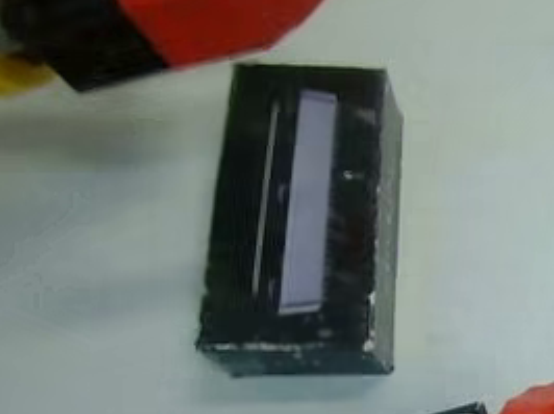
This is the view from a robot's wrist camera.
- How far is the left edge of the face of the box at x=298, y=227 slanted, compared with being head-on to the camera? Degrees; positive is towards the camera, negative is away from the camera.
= -22
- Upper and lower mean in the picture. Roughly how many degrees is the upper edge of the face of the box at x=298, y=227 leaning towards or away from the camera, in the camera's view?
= 32 degrees away.
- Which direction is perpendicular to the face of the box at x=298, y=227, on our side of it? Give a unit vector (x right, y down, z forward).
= (-0.34, -0.53, -0.78)
